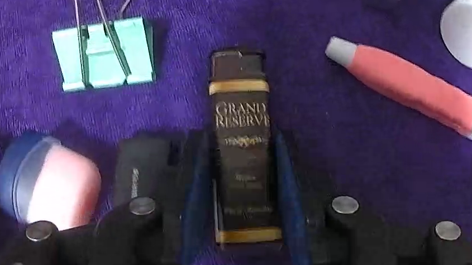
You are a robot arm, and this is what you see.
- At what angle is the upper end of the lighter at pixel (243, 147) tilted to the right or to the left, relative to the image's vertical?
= Left by 2 degrees
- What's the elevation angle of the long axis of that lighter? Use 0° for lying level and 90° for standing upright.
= 0 degrees
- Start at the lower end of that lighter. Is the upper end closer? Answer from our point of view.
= No
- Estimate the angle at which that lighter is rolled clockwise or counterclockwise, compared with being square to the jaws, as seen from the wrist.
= CCW by 3 degrees
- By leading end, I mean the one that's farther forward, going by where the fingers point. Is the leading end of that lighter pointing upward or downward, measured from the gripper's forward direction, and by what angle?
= Up by 46 degrees
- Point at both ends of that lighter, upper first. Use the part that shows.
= (239, 48) and (247, 245)
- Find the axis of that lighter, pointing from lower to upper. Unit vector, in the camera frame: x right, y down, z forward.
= [-0.03, -0.96, 0.27]
